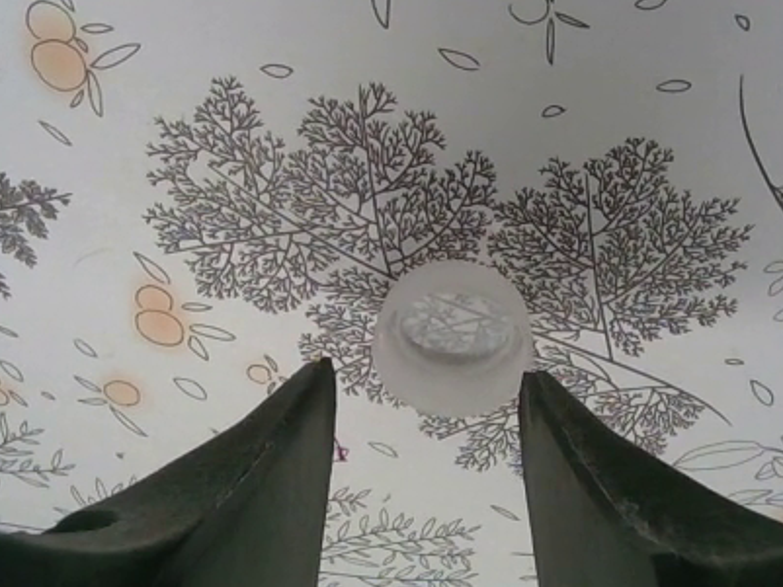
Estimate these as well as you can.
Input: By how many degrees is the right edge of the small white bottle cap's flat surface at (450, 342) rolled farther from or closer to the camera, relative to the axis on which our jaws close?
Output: 4° closer
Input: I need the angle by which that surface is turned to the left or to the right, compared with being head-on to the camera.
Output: 4° left
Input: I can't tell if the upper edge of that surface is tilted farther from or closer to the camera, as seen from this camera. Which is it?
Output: closer
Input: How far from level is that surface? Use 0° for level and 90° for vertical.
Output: 3°
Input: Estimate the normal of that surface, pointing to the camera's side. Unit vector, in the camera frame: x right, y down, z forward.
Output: [-0.12, 0.49, -0.86]
